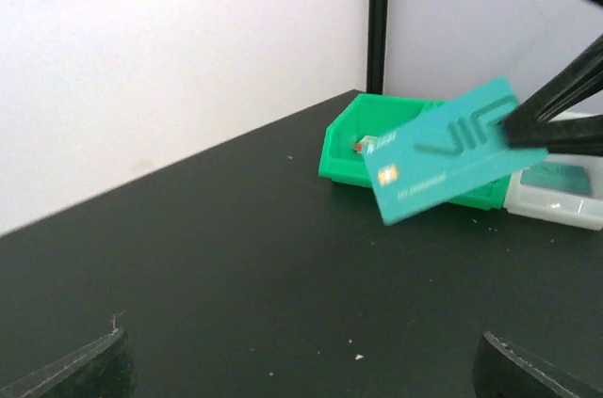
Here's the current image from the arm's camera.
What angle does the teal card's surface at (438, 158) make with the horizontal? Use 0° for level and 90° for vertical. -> 43 degrees
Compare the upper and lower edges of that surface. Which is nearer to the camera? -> The lower edge
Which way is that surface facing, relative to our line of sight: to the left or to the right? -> To the left
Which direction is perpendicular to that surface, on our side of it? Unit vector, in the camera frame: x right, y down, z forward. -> [-0.54, -0.28, -0.79]
